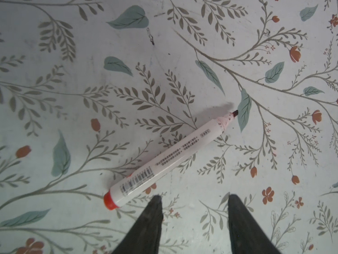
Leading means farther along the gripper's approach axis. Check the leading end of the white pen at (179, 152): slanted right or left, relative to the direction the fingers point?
Right.
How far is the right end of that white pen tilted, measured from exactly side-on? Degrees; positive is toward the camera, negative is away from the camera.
-1
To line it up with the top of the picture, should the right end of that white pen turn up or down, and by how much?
Turn it 35° down.
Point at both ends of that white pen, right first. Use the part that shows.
(238, 111) and (104, 204)
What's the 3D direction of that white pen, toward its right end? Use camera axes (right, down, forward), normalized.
x=0.85, y=-0.52, z=0.03
